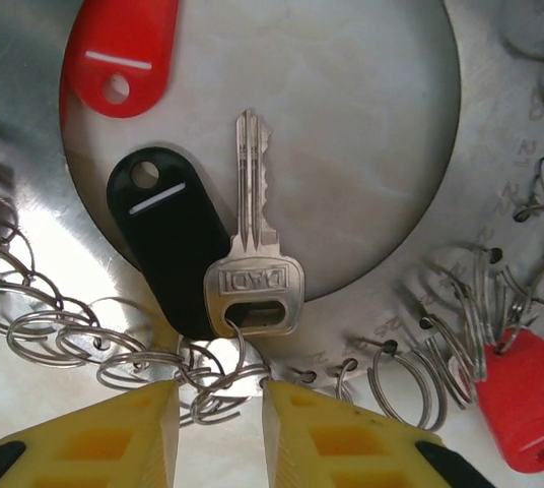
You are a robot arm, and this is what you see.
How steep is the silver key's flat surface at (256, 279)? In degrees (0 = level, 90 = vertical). 13 degrees
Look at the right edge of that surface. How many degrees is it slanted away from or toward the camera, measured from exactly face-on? Away by 11 degrees
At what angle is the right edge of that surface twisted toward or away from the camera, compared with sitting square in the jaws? Away by 6 degrees
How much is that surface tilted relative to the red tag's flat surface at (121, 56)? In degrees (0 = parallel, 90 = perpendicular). 15 degrees
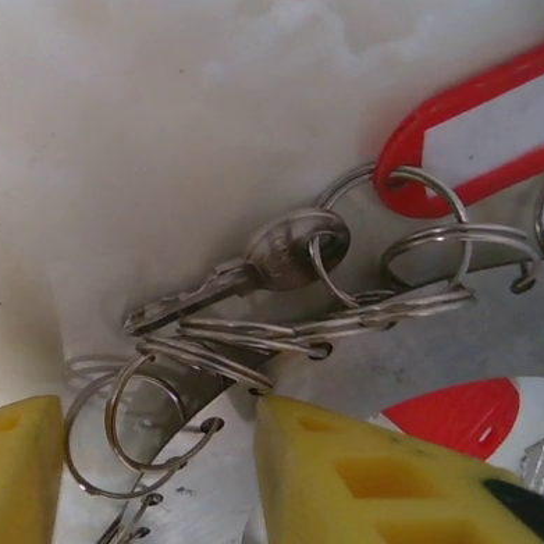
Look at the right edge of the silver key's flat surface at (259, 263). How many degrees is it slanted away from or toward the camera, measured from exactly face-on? Away by 18 degrees
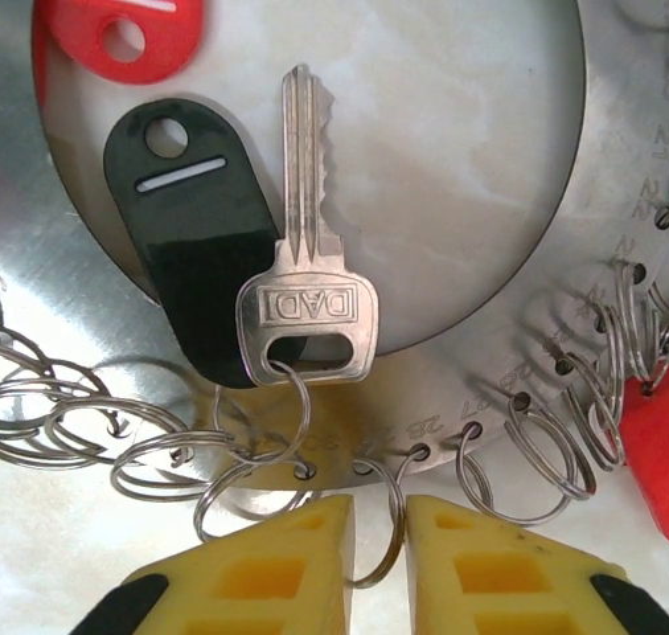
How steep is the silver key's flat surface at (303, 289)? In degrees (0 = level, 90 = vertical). 10 degrees
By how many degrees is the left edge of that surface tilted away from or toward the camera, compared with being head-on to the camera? Toward by 4 degrees
